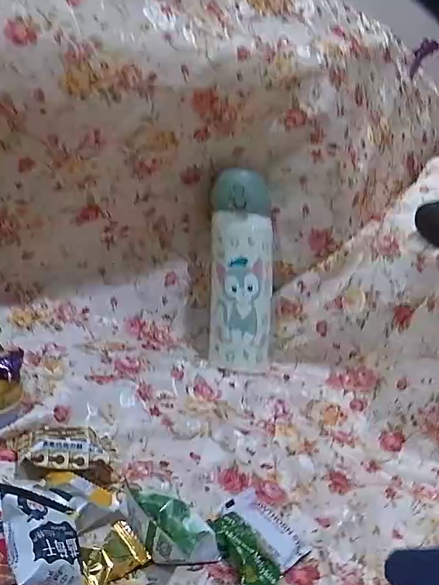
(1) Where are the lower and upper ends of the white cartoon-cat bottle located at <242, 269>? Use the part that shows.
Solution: <234, 371> and <242, 167>
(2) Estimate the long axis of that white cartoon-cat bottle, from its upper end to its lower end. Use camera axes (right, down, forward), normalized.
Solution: (-0.11, 0.99, 0.04)
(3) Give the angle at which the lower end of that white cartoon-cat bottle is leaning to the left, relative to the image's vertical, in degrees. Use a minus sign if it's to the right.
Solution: 2
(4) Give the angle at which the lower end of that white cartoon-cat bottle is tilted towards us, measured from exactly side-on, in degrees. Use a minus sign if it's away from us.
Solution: 0
